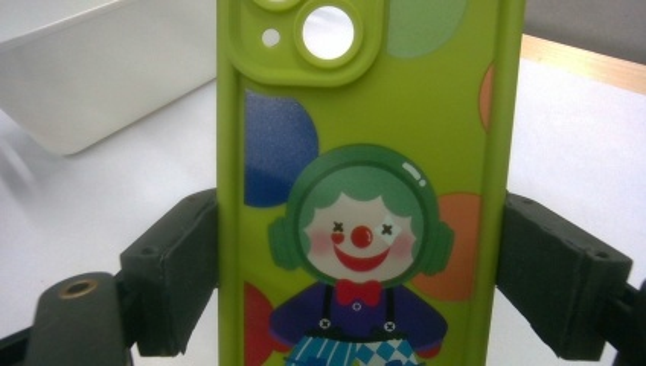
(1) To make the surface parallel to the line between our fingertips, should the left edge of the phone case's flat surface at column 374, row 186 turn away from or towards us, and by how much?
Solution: Turn it towards us by 2°.
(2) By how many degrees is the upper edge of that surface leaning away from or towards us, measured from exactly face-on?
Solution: Towards by 8°.
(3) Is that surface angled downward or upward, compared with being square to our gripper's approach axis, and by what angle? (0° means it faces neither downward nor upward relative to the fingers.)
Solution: Up by 11°.
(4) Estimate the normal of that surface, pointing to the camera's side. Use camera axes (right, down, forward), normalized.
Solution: [-0.03, 0.12, -0.99]
